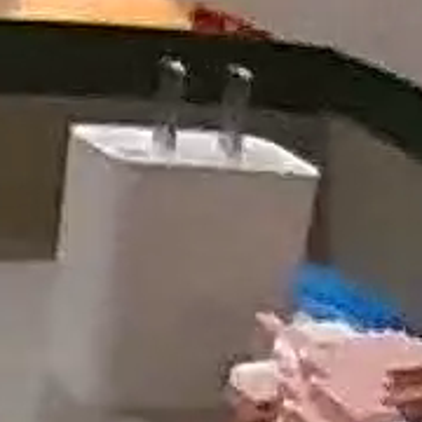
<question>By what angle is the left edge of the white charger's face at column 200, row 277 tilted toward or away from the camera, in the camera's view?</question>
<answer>25° toward</answer>
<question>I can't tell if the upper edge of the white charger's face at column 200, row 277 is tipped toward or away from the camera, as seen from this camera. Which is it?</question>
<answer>Toward</answer>
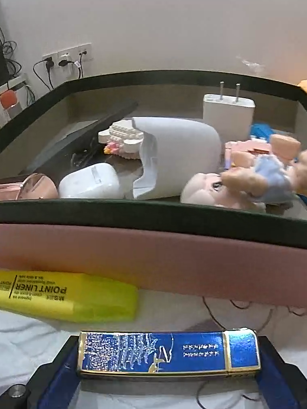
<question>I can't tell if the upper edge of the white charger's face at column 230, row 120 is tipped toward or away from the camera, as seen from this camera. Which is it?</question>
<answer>Toward</answer>
